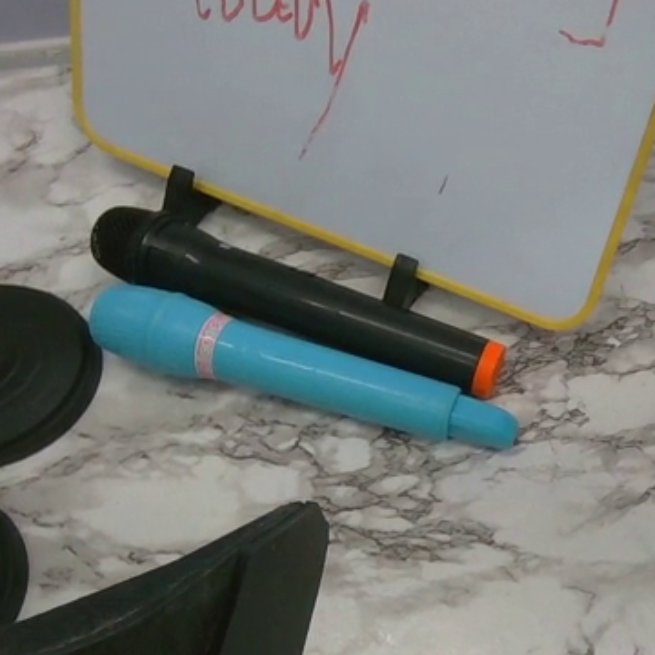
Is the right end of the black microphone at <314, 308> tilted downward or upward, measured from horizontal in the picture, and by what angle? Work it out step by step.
Ends: right <498, 374>; left <93, 228>
Result: Down by 20 degrees
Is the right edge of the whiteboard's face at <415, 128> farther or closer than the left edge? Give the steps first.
Normal (right, down, forward): [-0.53, 0.28, -0.80]
Result: Closer
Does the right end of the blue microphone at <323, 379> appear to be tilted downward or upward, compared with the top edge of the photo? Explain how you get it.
Ends: right <517, 437>; left <91, 310>
Result: Down
